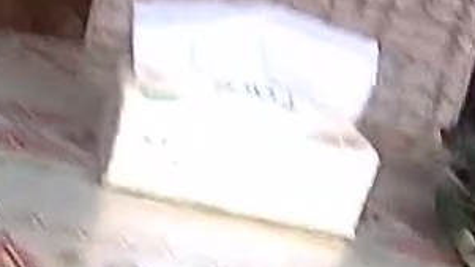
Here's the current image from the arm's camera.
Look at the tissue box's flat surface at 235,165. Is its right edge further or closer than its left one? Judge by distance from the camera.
further
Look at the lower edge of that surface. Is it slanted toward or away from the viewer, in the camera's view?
away from the viewer
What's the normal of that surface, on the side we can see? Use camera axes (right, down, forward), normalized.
(0.17, 0.30, -0.94)
